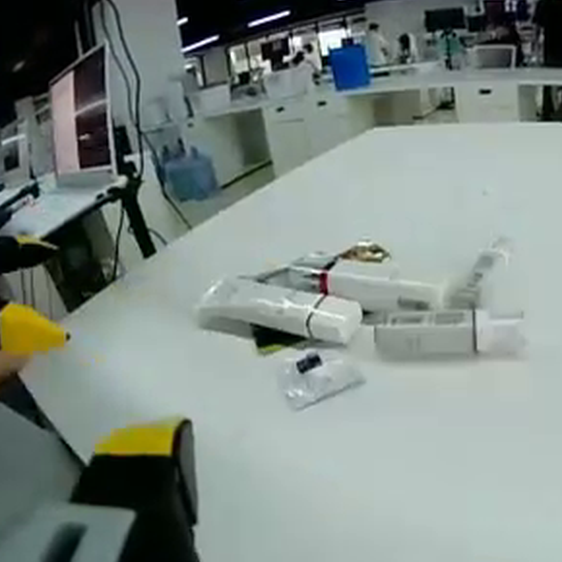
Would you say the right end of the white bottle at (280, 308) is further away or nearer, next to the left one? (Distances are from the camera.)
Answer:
nearer
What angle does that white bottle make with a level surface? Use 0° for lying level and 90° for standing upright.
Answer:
0 degrees
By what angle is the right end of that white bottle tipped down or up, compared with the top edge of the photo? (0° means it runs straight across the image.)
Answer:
13 degrees down
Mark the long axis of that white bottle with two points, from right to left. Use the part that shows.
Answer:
(359, 324) and (201, 289)
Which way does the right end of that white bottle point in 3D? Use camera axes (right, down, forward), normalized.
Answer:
x=0.75, y=0.12, z=-0.65
